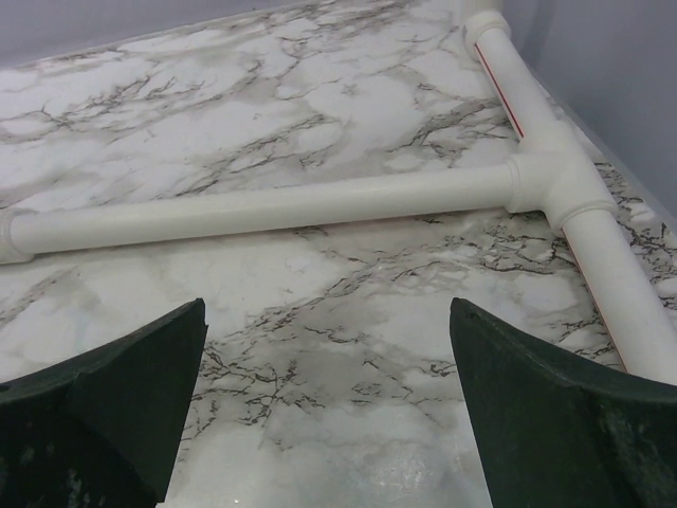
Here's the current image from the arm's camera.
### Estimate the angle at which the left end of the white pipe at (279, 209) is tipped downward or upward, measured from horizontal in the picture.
6 degrees down

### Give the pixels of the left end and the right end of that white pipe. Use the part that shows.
(8, 238) and (511, 185)

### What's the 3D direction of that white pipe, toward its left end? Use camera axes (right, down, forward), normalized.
(-0.99, 0.10, 0.04)

